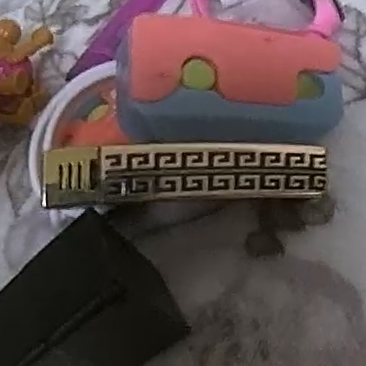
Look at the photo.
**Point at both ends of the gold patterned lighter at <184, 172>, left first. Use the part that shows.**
<42, 178> and <327, 175>

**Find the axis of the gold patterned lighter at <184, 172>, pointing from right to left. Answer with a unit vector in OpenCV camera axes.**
[-0.99, 0.00, -0.16]

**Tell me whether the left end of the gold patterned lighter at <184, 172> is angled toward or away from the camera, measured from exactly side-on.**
toward

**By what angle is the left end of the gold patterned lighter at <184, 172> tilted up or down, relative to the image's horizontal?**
down by 1 degree

